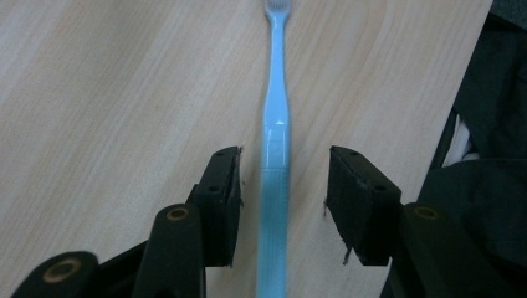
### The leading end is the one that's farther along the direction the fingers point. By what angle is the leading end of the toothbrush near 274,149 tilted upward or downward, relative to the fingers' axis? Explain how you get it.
Ends: upper 277,0; lower 271,297
Axis, lower to upper (right, down, forward): x=0.02, y=-0.99, z=0.13
Fingers: x=0.00, y=-0.30, z=0.95
Result: 65° up

